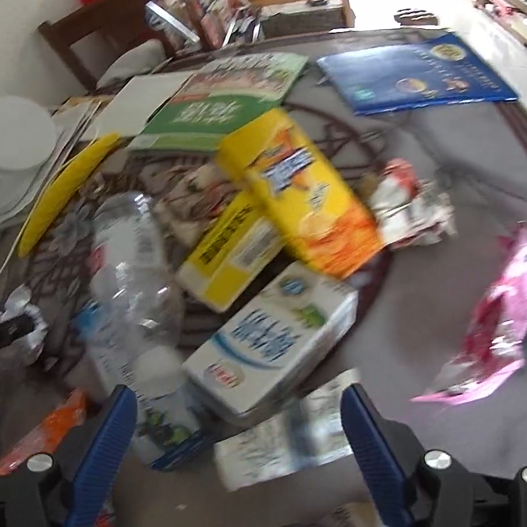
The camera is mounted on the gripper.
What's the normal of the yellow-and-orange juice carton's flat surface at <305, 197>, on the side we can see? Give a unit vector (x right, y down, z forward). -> x=0.17, y=-0.11, z=-0.98
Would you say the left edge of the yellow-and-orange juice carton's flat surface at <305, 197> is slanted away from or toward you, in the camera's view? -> Toward me
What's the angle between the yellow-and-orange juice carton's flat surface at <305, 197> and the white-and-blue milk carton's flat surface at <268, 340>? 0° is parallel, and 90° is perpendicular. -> 44 degrees
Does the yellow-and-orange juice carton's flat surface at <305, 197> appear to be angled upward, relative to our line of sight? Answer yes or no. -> Yes
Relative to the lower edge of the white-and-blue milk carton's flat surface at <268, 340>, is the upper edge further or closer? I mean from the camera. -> Further
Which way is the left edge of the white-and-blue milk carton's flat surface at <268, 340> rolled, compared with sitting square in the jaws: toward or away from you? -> Away from me
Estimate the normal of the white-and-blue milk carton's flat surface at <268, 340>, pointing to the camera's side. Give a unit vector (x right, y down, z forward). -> x=-0.12, y=-0.72, z=-0.68
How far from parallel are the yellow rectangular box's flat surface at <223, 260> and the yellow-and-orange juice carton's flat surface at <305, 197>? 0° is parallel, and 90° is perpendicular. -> 33 degrees
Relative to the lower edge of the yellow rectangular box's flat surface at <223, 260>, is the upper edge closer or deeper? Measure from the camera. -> Deeper
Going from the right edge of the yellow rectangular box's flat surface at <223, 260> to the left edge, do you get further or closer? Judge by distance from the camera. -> Further
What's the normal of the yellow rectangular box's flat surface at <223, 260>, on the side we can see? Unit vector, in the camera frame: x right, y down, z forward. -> x=-0.19, y=-0.52, z=-0.83
